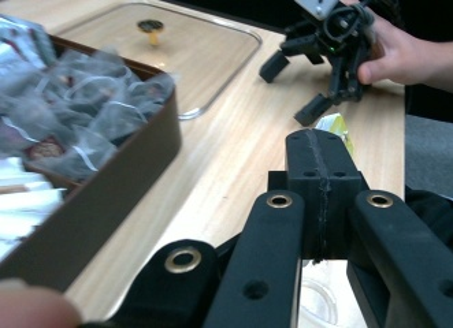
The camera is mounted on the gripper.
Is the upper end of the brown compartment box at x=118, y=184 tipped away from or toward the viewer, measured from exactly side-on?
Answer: Away from the viewer
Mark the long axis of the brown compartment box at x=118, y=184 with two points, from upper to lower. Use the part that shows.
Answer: x=189, y=105 and x=25, y=288
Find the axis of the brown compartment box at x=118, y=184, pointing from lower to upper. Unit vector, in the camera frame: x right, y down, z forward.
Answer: x=0.43, y=-0.70, z=0.57
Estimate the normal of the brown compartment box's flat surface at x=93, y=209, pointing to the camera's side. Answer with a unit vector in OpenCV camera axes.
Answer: x=0.90, y=0.32, z=-0.28
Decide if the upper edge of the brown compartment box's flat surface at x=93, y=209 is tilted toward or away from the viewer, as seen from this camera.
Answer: Toward the viewer
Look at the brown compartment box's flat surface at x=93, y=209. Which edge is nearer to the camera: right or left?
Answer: The left edge
